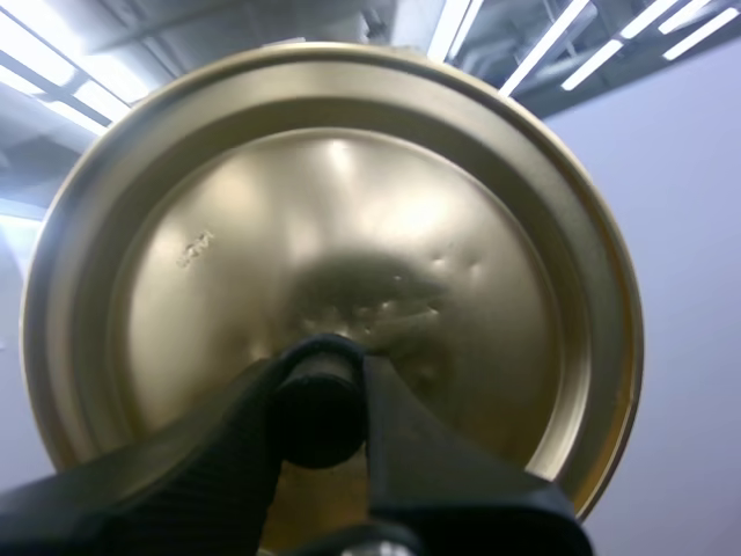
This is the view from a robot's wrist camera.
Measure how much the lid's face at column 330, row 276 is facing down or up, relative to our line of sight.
down by 8°
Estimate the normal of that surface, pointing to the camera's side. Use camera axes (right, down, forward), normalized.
(-0.02, 0.13, -0.99)
